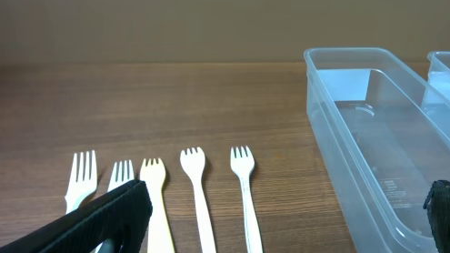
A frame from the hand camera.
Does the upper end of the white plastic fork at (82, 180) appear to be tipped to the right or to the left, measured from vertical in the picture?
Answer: to the right
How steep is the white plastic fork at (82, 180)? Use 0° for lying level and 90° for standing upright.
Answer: 3 degrees
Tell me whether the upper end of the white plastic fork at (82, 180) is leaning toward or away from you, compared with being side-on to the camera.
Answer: away from me
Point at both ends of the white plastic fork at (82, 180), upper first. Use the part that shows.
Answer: (92, 150) and (70, 213)
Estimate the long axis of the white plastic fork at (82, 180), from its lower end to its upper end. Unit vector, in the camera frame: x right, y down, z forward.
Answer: (-0.18, -0.51, 0.84)
